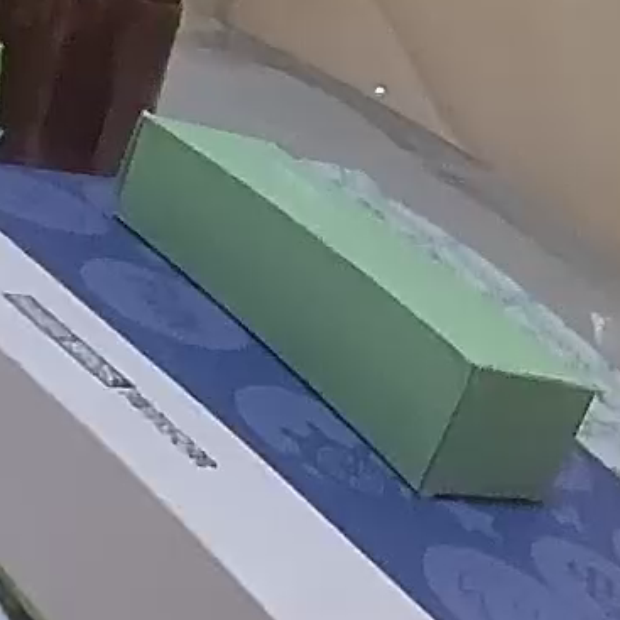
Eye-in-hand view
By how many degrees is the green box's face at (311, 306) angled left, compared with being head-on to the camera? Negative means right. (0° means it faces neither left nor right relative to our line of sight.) 41
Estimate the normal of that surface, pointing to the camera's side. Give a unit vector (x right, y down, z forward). (-0.65, -0.16, -0.74)
